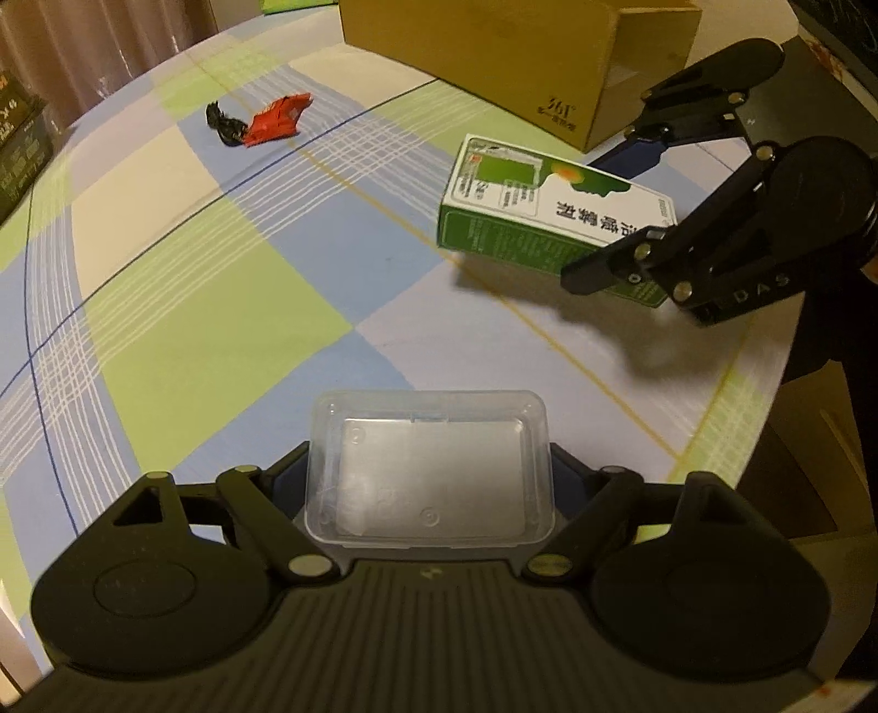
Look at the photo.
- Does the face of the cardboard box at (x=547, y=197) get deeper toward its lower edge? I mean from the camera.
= No.
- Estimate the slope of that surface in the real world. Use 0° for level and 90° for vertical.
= 4°.
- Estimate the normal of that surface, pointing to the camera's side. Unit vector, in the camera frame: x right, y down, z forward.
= x=0.06, y=-0.37, z=-0.93
